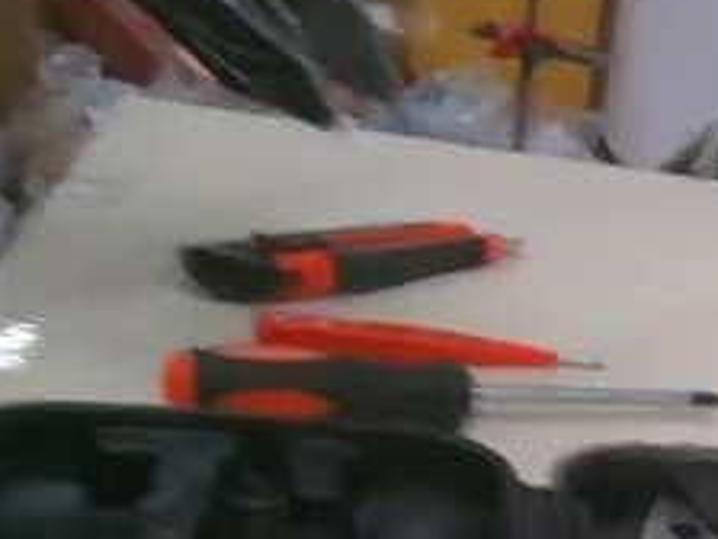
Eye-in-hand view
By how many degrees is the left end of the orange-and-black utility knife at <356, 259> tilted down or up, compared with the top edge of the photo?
7° down

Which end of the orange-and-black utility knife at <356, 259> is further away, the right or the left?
the right end

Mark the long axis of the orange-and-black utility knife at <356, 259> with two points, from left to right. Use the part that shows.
<186, 279> and <517, 240>

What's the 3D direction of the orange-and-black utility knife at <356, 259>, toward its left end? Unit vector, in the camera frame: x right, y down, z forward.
[-0.82, 0.13, -0.56]

